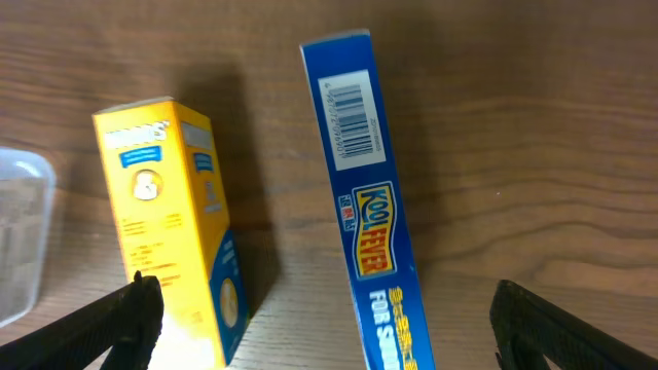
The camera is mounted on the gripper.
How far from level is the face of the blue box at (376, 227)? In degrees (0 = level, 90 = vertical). 1°
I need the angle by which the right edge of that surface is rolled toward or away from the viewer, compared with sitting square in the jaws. 1° away
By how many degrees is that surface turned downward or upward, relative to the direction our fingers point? 23° up
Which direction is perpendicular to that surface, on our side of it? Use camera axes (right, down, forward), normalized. [0.02, 0.02, -1.00]
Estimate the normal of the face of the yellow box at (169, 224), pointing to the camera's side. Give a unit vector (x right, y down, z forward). [0.03, 0.02, -1.00]
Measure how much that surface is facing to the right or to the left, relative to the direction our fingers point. 2° right
